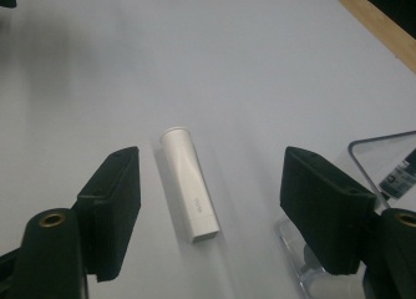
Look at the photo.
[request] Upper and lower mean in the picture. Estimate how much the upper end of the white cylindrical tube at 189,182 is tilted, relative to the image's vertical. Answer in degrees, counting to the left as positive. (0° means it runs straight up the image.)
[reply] 18
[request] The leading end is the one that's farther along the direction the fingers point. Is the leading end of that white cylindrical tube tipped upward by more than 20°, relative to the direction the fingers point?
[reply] yes
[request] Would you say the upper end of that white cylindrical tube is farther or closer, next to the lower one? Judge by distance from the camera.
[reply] farther
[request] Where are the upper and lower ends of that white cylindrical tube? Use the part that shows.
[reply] 172,128 and 207,238
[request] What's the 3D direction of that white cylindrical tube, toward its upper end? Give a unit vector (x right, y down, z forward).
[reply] x=-0.32, y=-0.83, z=0.47
